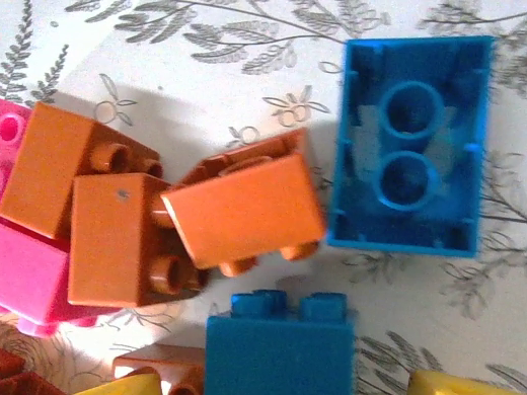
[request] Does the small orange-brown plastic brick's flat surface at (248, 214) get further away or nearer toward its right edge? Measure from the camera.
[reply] Nearer.
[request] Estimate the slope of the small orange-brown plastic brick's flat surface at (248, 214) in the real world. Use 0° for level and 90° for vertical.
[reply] 27 degrees.
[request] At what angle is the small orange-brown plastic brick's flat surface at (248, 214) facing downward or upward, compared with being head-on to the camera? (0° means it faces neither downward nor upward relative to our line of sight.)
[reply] Down by 20 degrees.
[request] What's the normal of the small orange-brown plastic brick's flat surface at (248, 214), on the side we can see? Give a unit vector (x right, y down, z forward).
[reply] x=-0.15, y=0.29, z=-0.94
